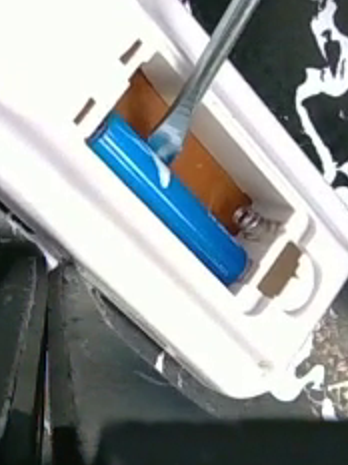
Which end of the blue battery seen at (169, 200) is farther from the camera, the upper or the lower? lower
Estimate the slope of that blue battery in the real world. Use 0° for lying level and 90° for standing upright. 1 deg
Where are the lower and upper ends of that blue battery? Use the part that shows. (239, 277) and (100, 124)
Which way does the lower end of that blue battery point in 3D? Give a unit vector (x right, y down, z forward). x=0.57, y=0.62, z=0.54
